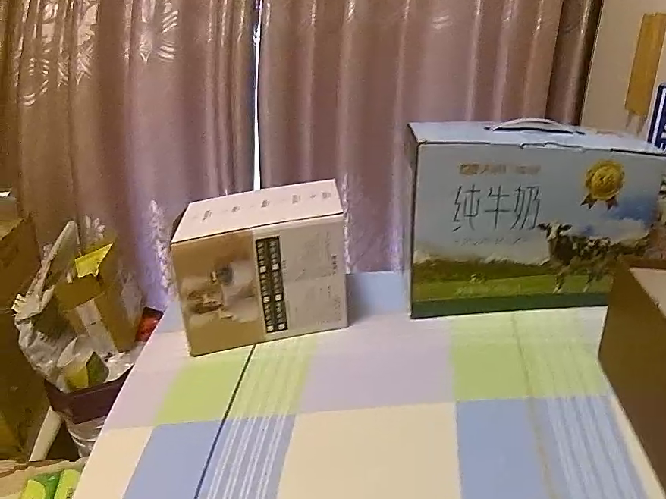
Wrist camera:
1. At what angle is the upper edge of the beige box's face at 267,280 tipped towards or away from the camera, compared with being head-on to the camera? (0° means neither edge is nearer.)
24° towards
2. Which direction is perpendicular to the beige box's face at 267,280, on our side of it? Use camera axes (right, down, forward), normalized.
[0.11, 0.37, -0.92]
